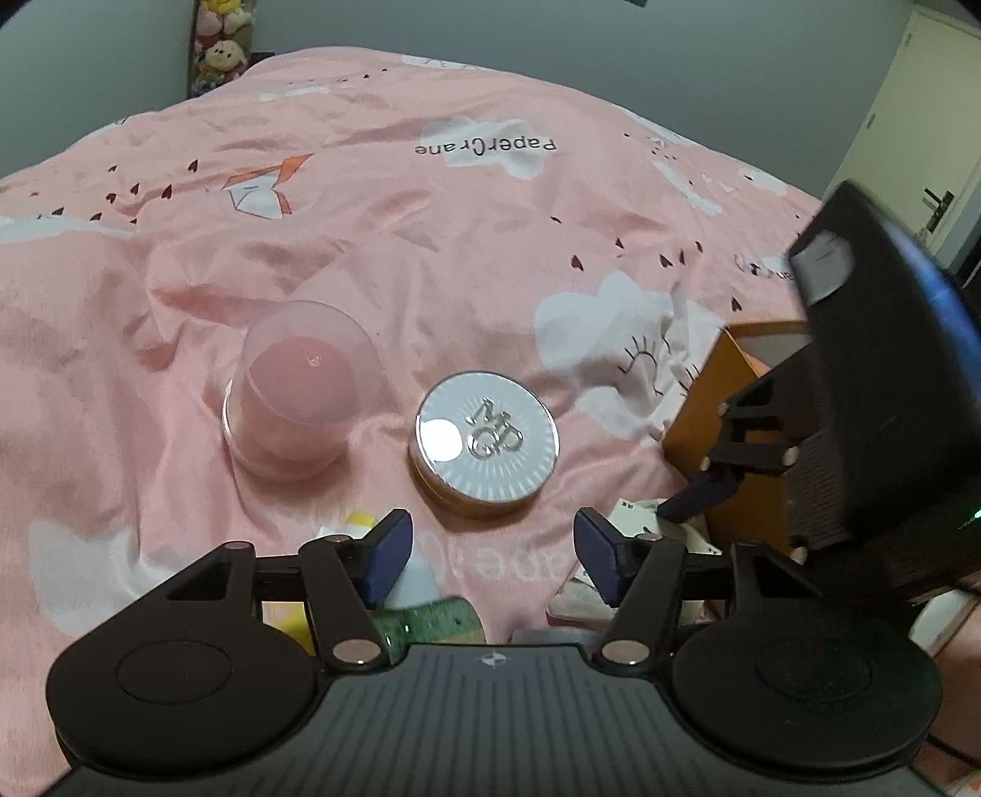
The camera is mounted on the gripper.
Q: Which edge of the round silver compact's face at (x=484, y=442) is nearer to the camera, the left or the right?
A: left
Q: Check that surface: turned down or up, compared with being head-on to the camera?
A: up
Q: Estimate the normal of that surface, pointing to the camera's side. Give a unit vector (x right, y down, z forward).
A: (0.29, -0.51, -0.81)
